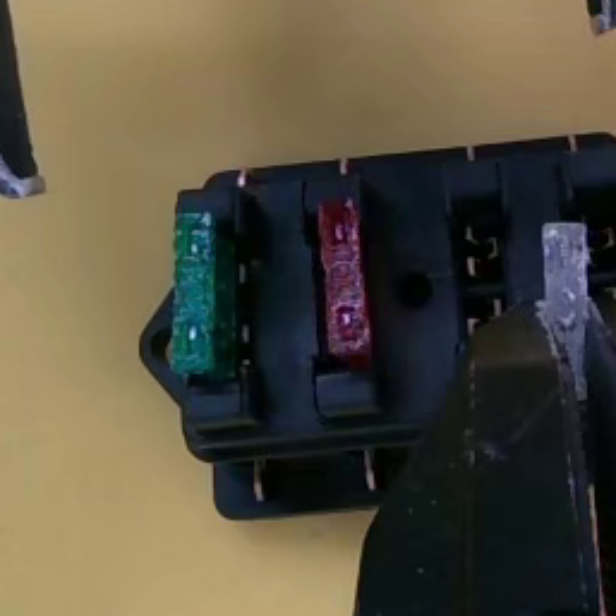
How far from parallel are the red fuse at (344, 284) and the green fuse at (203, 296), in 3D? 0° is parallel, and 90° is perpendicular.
2 degrees
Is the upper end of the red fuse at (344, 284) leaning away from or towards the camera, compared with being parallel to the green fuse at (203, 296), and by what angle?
1 degree towards
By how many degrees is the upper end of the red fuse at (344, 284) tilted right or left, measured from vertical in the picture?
4 degrees left
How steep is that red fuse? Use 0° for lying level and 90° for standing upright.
0 degrees
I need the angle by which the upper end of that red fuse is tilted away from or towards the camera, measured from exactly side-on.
14 degrees away
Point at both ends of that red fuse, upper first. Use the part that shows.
(338, 199) and (351, 369)
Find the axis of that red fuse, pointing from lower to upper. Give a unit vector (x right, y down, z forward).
[-0.06, -0.97, 0.22]
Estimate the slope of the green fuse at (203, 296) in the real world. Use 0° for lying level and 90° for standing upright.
1 degree
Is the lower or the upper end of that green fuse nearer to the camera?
Lower
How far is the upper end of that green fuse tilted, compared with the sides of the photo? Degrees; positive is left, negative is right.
0
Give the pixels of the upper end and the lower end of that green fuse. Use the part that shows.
(204, 214) and (203, 379)
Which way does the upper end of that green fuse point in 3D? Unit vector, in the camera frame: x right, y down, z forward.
[-0.03, -0.97, 0.23]
